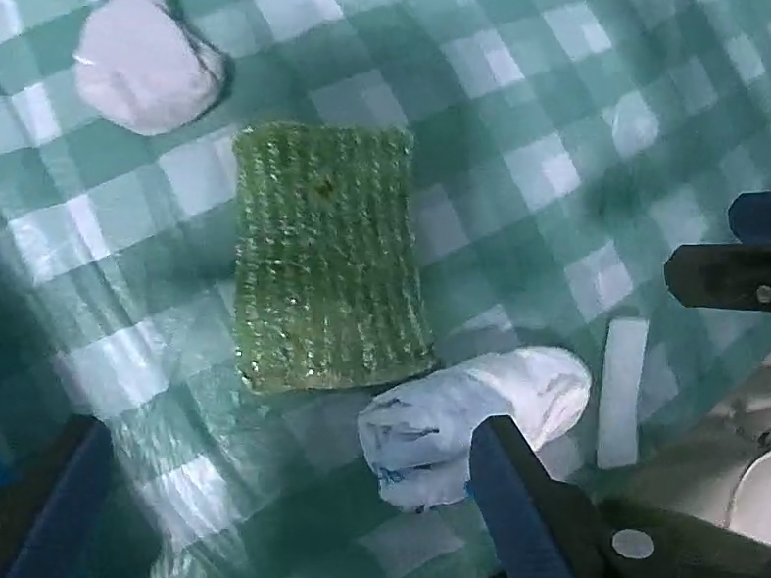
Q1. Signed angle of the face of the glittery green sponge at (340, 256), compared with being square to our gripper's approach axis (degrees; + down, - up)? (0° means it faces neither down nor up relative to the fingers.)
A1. -22

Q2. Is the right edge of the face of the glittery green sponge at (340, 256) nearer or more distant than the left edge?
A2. More distant.

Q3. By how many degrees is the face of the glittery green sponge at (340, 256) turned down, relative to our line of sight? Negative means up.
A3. -8

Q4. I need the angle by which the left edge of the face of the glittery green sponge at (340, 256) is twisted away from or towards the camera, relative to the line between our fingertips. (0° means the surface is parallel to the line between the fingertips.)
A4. Towards by 8 degrees.

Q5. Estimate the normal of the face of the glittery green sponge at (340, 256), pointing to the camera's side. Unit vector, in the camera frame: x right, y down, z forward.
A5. (0.30, -0.08, -0.95)

